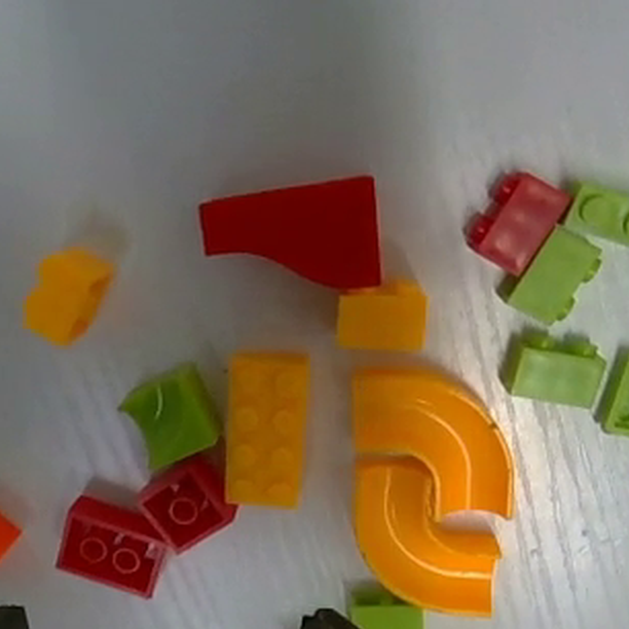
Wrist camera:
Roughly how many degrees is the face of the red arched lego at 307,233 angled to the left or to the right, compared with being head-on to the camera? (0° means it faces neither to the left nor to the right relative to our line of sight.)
2 degrees left
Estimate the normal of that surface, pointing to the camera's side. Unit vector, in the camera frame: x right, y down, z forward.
[-0.02, 0.17, -0.99]
